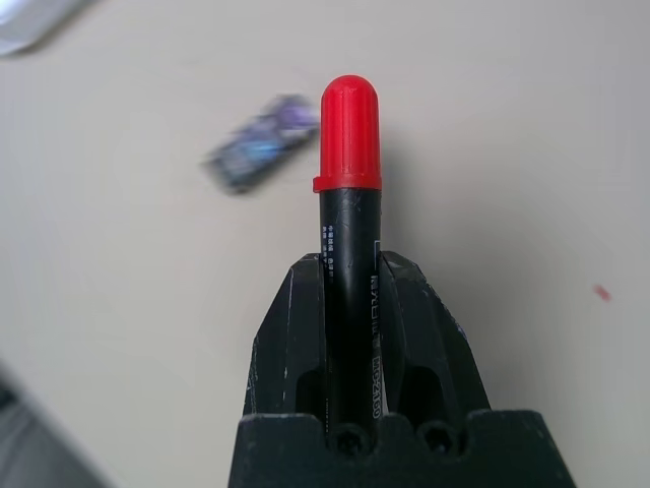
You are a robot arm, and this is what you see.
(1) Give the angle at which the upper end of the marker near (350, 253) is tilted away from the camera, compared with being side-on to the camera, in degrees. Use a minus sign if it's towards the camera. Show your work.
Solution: Ends: upper (346, 75); lower (354, 435)
Axis, lower to upper (right, down, forward): (-0.02, -1.00, 0.04)
Result: 1
